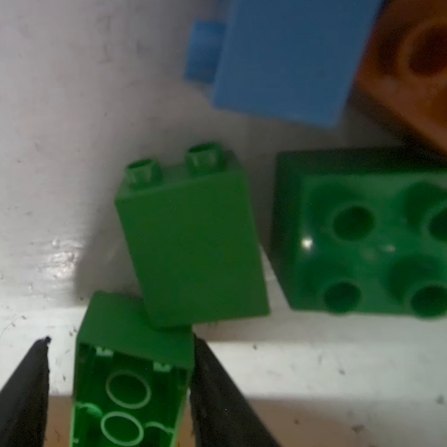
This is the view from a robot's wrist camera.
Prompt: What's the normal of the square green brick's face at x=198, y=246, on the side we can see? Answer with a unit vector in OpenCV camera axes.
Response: x=0.13, y=0.45, z=-0.88

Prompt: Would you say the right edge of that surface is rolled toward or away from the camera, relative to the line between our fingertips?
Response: toward the camera

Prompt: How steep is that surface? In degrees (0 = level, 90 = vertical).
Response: 1 deg

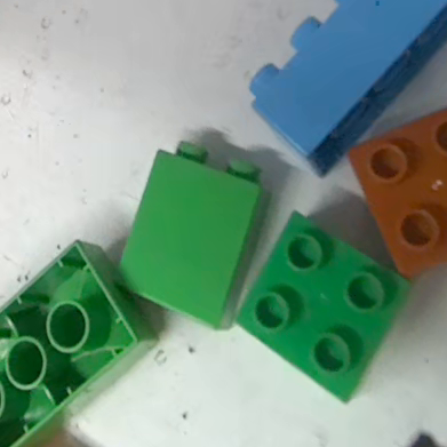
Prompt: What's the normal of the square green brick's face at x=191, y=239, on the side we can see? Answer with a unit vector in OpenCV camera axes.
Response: x=-0.22, y=-0.10, z=-0.97

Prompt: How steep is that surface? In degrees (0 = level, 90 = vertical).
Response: 1 deg

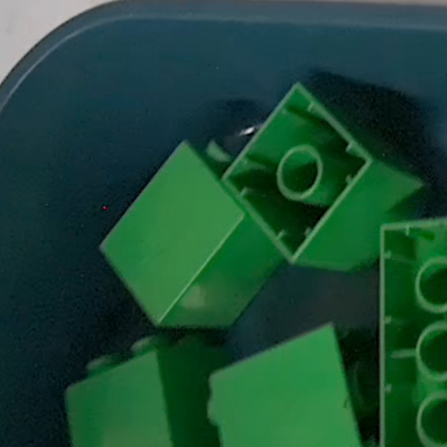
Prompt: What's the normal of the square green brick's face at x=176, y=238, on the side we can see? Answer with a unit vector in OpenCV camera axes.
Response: x=-0.59, y=-0.14, z=-0.79

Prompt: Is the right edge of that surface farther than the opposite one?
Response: no

